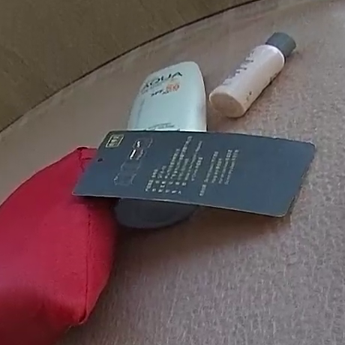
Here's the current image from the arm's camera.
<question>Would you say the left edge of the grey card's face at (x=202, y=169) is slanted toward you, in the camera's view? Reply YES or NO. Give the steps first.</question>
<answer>Normal (right, down, forward): [-0.17, -0.67, -0.73]
Result: NO</answer>
